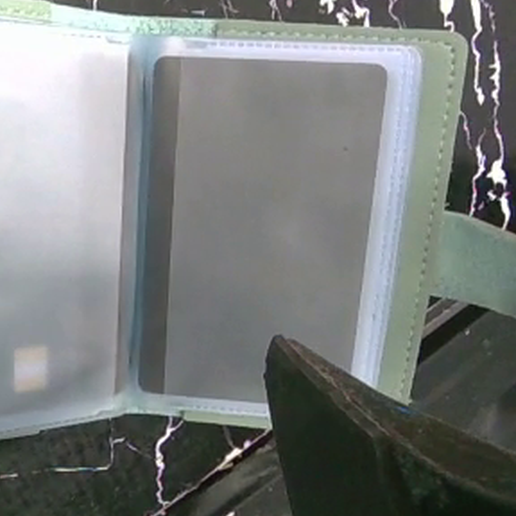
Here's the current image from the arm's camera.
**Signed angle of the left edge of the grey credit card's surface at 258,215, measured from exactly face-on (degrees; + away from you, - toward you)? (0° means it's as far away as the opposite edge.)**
-6

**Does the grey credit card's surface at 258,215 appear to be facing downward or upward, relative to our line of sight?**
downward

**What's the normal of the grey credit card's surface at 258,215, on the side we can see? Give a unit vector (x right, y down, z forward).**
(0.09, 0.21, -0.97)

